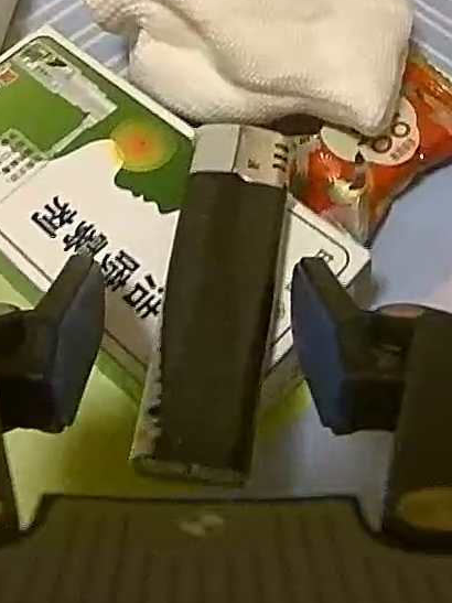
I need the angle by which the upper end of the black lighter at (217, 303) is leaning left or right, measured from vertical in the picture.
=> right by 12 degrees
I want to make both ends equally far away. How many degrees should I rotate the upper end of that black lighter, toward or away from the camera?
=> turn it toward the camera by 28 degrees
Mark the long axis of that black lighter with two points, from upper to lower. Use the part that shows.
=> (253, 126) and (180, 479)
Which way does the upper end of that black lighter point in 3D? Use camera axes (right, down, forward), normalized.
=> (0.17, -0.87, 0.46)
